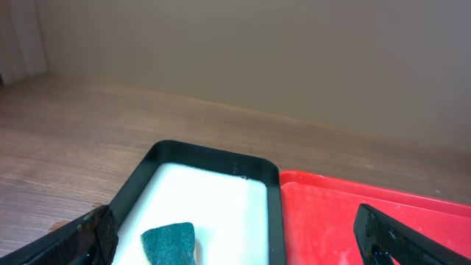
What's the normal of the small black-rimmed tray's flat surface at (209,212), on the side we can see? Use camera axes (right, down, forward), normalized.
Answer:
(0.16, -0.85, -0.50)
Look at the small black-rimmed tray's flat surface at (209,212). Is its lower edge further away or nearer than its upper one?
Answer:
nearer
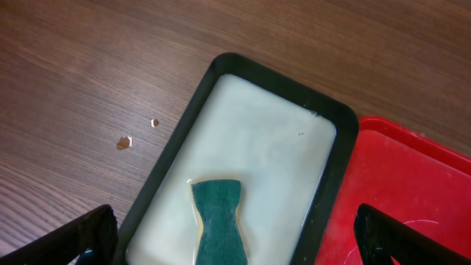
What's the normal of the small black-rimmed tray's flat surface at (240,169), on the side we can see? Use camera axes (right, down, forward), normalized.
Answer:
(0.08, -0.24, -0.97)
